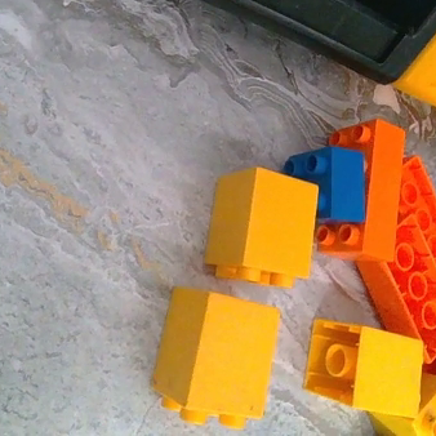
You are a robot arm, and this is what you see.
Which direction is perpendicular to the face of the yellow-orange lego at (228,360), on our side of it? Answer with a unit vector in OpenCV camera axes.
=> x=0.46, y=-0.03, z=-0.89
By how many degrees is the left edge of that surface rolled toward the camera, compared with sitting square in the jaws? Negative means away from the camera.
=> 29
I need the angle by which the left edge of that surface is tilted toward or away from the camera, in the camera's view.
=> 29° toward
